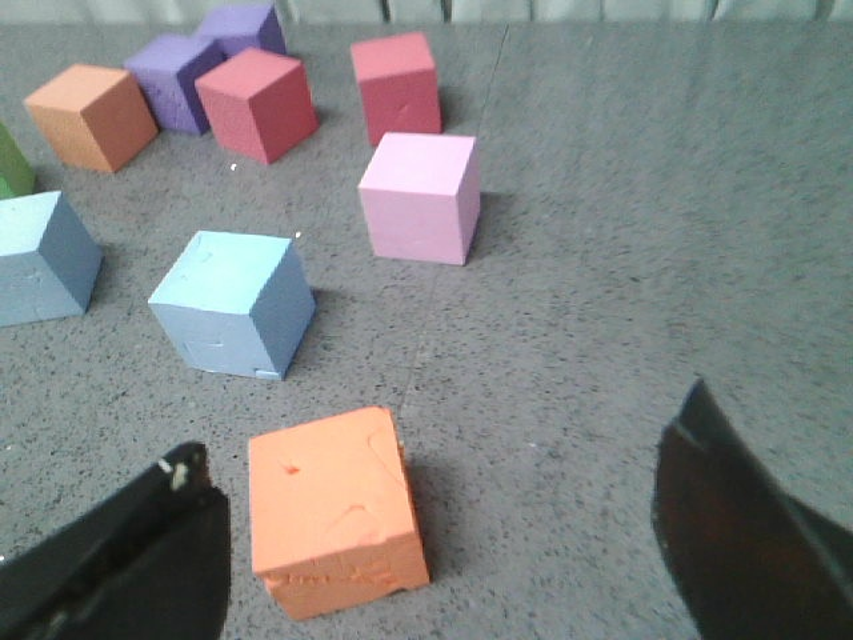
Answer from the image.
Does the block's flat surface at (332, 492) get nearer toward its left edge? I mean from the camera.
no
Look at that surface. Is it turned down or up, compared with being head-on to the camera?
up
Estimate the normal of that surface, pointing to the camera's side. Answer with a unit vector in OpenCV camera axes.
x=-0.09, y=-0.65, z=-0.76
